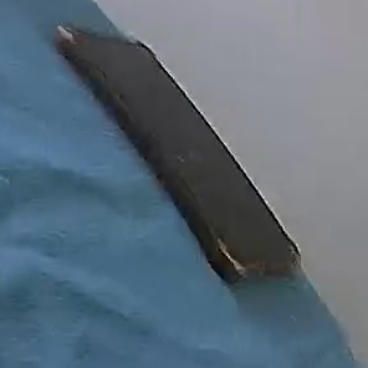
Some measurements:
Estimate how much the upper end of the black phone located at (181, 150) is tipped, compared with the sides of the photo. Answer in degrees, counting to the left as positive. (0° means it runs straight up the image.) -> 36
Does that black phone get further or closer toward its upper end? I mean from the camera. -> Further.
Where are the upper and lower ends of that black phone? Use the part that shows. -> (72, 16) and (276, 294)
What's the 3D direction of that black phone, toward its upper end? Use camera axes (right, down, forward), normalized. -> [-0.56, -0.75, 0.35]
